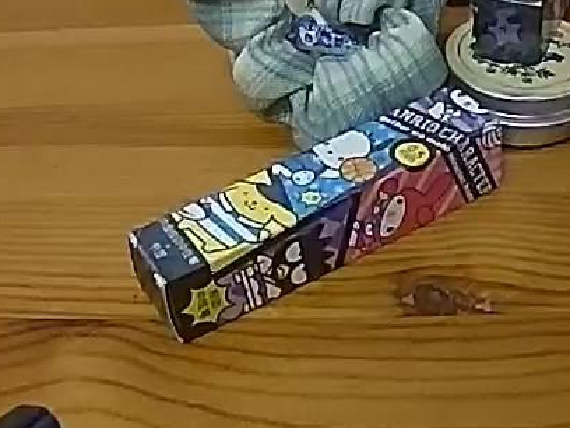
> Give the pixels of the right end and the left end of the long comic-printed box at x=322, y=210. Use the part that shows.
x=496, y=121 and x=148, y=299
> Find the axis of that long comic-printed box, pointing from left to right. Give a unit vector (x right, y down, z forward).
(0.84, -0.42, 0.33)
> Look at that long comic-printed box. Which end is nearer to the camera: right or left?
The left end.
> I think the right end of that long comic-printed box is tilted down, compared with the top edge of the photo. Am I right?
No.
